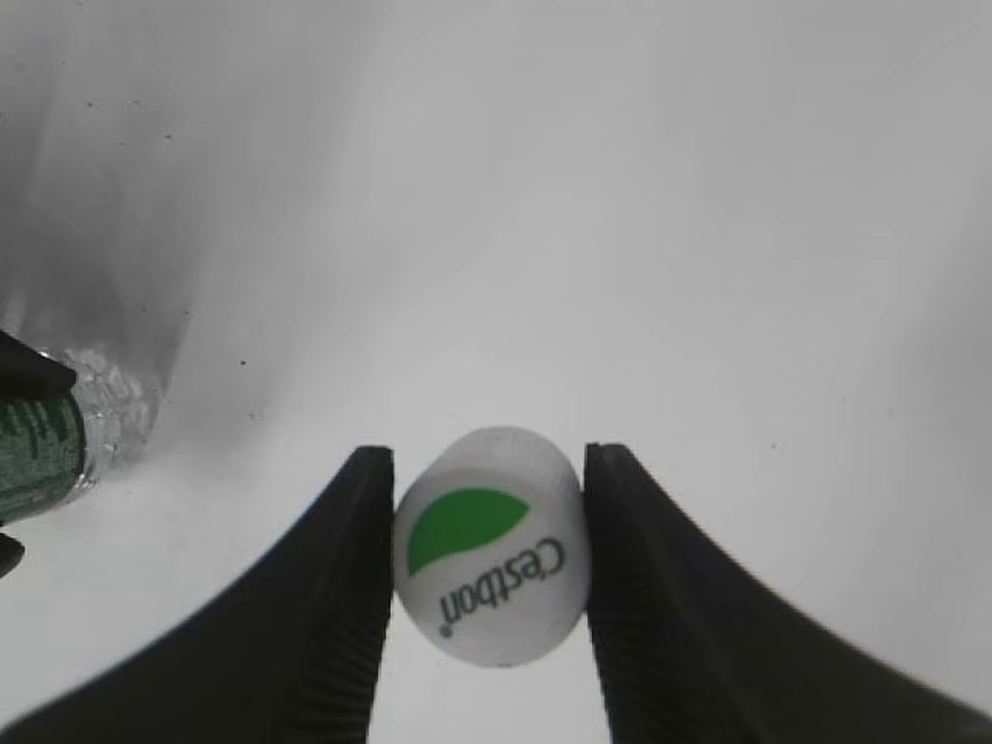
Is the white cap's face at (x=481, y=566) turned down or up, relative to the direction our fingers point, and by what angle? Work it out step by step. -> Normal (right, down, forward): x=-0.19, y=0.09, z=-0.98
Fingers: x=-0.02, y=-0.45, z=0.89
Result: Up by 21 deg.
